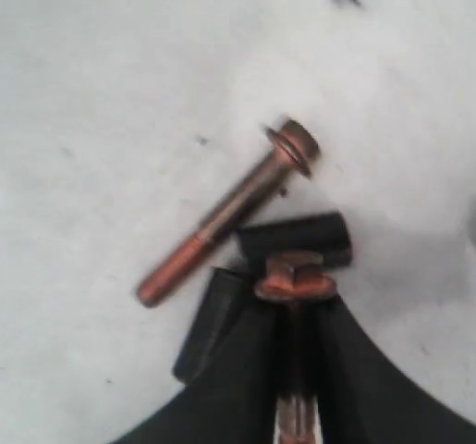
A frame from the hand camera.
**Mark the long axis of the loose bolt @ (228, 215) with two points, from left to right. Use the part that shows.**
(140, 302) and (310, 133)

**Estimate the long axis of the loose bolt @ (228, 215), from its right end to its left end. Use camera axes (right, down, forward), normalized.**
[-0.70, 0.71, 0.02]

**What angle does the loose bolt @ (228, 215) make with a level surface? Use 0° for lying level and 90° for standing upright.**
4 degrees.

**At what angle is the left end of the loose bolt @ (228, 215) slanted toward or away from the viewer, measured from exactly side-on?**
1 degree away.

